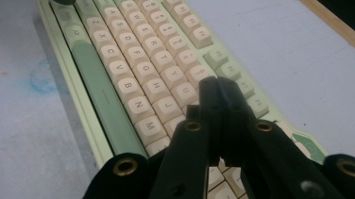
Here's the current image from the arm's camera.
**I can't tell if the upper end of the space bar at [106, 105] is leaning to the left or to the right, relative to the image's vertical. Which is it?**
left

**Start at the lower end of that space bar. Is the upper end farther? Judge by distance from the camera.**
yes

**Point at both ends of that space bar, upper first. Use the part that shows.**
[78, 43] and [133, 162]

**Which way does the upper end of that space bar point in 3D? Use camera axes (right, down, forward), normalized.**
(-0.49, -0.78, 0.38)

